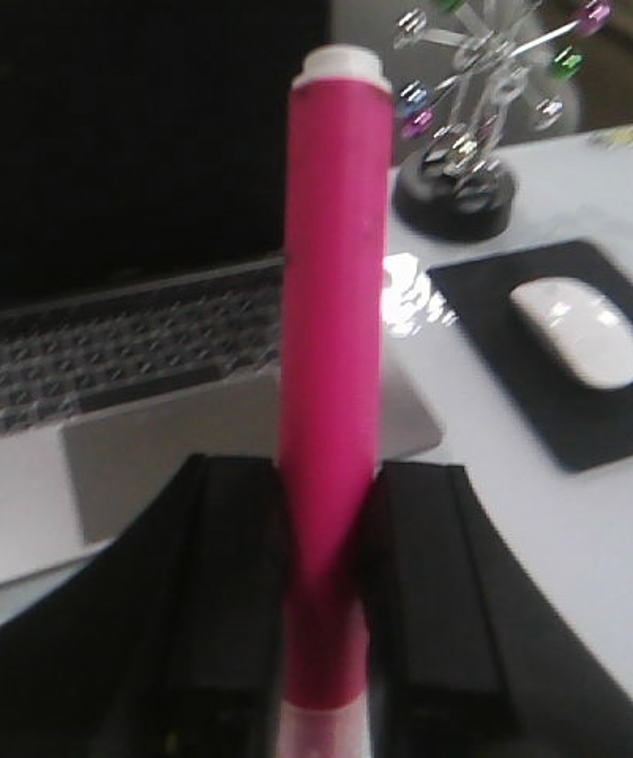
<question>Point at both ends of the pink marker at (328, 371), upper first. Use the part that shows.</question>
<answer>(337, 44) and (319, 708)</answer>
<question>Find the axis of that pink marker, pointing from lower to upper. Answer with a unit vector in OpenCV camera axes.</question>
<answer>x=0.03, y=-0.99, z=-0.17</answer>
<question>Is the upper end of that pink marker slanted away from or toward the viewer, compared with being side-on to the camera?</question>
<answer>toward</answer>
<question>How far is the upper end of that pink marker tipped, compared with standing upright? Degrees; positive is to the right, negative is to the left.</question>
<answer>-9</answer>
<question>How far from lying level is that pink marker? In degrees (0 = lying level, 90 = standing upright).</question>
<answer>53 degrees</answer>
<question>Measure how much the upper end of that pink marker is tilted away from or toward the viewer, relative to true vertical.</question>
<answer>away by 36 degrees</answer>
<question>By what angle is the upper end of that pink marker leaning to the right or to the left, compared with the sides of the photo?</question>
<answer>right by 2 degrees</answer>
